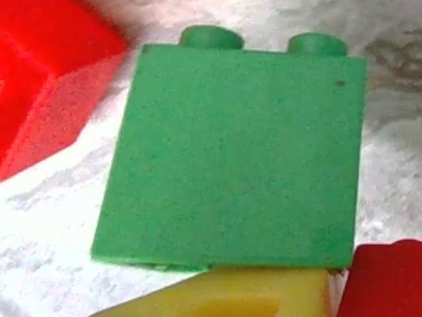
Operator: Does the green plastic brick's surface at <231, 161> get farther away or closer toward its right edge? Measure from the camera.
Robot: Closer.
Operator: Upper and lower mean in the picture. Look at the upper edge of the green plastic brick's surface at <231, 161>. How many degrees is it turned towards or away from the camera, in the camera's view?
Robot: Away from the camera by 8°.
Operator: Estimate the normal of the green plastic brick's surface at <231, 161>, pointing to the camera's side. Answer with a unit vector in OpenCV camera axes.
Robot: [-0.22, -0.14, -0.97]
